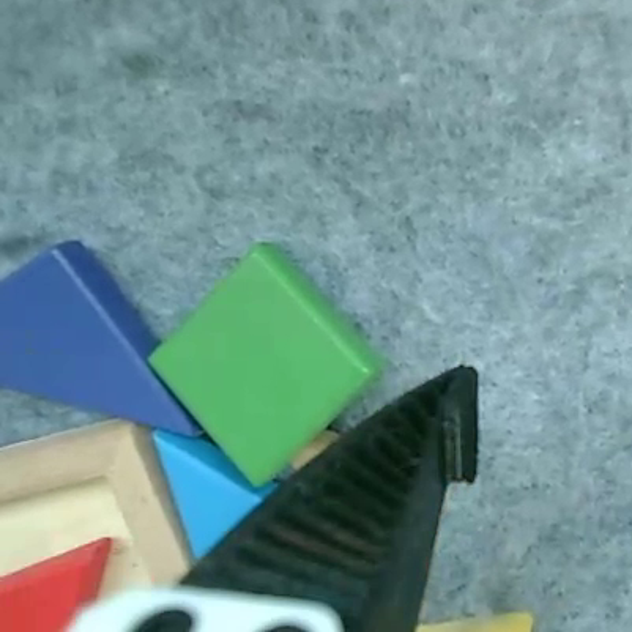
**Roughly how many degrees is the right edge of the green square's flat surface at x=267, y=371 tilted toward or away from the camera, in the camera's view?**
29° toward the camera.

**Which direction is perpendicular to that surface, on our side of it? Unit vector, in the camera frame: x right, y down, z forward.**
[-0.42, 0.12, -0.90]

